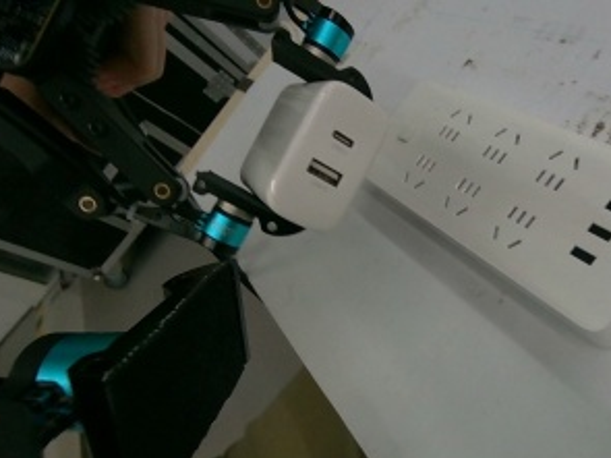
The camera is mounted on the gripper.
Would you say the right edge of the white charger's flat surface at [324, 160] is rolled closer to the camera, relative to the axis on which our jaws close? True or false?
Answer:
False
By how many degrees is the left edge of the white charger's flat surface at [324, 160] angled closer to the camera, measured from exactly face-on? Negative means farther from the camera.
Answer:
17
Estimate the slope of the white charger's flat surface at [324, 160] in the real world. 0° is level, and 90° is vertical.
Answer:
73°
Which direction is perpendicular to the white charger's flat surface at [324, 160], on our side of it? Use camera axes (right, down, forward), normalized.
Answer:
[0.25, 0.23, -0.94]
